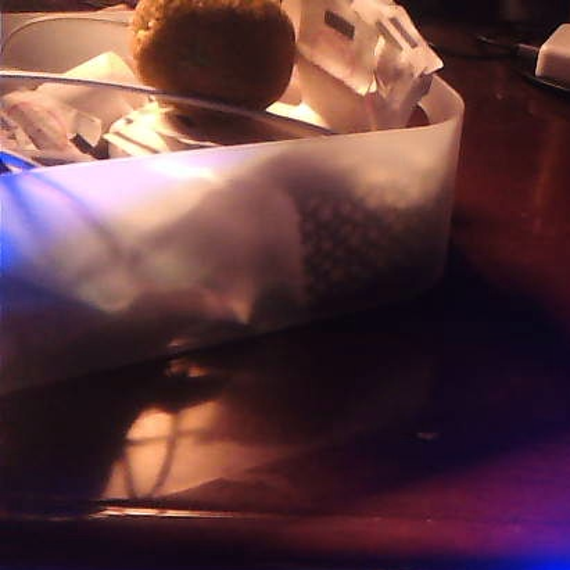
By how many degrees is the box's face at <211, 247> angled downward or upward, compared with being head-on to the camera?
downward by 32°
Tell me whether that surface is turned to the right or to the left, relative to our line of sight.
to the right
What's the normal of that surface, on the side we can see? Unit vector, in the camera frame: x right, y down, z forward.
[0.30, 0.56, -0.77]
